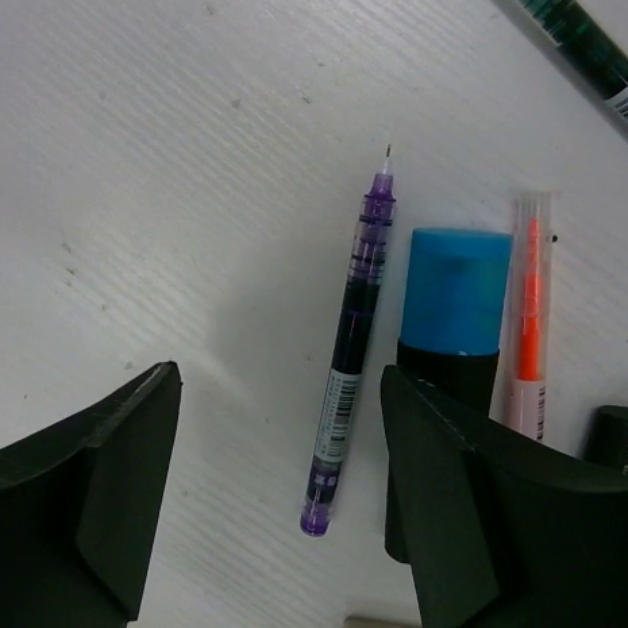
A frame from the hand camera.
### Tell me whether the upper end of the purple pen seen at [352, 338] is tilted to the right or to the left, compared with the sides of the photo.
To the right.

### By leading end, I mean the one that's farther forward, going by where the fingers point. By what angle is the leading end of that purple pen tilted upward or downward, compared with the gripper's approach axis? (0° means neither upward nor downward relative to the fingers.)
56° upward.

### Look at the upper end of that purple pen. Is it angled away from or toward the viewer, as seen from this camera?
Toward the viewer.

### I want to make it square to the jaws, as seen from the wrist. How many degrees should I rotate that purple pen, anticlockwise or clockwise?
Turn it 11° anticlockwise.

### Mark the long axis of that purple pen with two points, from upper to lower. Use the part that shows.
[388, 146] and [313, 536]

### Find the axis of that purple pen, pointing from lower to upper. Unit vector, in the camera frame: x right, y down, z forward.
[0.16, -0.95, -0.27]

